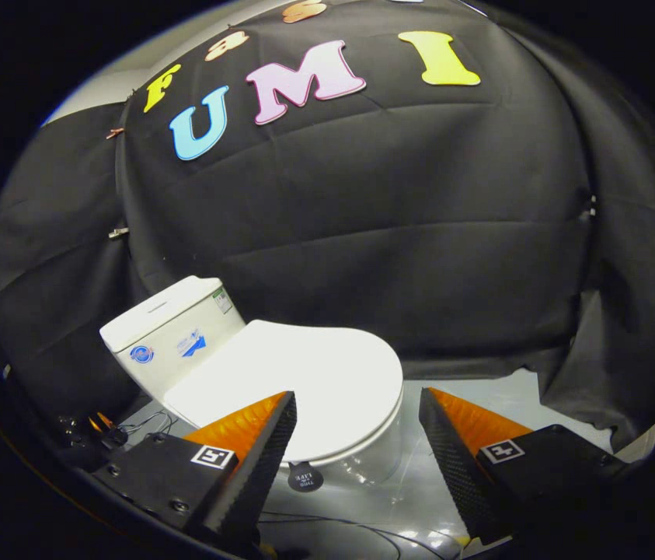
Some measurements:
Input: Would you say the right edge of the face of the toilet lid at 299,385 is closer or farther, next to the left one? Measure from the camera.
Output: closer
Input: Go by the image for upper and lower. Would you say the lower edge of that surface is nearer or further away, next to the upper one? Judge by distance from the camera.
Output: nearer
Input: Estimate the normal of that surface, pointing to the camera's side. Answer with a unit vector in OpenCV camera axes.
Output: x=-0.32, y=-0.88, z=-0.36
